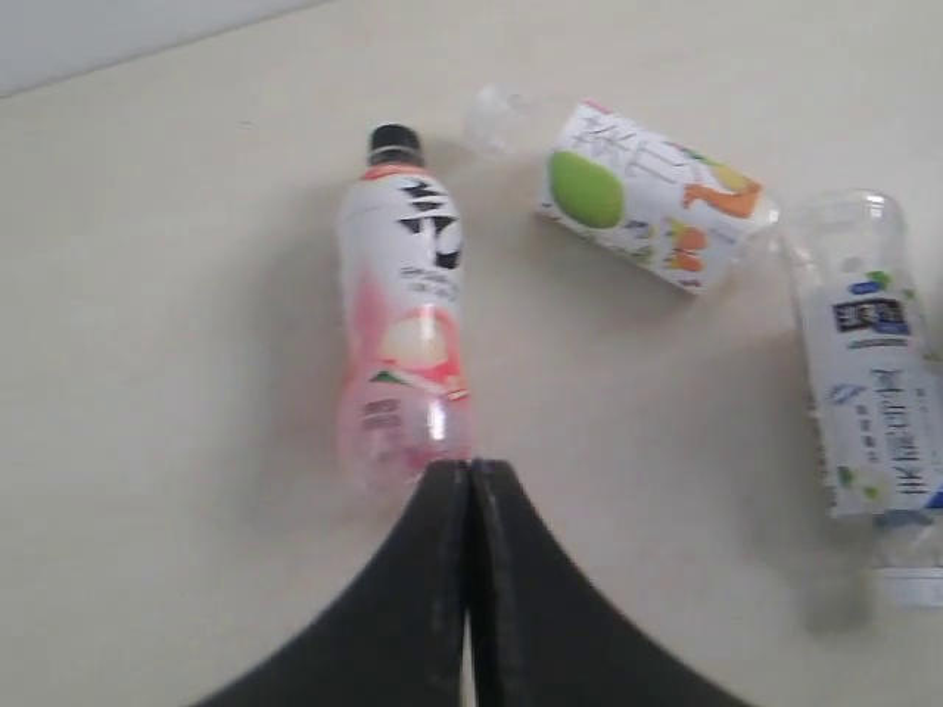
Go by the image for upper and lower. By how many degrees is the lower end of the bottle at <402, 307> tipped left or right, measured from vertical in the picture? 2° right.
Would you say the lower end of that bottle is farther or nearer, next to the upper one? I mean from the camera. Nearer.
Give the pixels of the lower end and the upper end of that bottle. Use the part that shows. <409, 488> and <395, 124>
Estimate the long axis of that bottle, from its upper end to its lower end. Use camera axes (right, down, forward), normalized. x=0.07, y=0.92, z=-0.38
